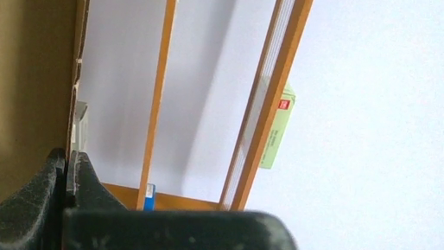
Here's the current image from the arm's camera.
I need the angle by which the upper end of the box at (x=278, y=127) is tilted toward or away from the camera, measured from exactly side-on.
27° toward
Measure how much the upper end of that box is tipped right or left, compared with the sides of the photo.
19° right
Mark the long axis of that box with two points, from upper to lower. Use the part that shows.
(x=292, y=85) and (x=264, y=169)
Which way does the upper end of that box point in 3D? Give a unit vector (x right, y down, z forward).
[0.21, -0.86, -0.47]
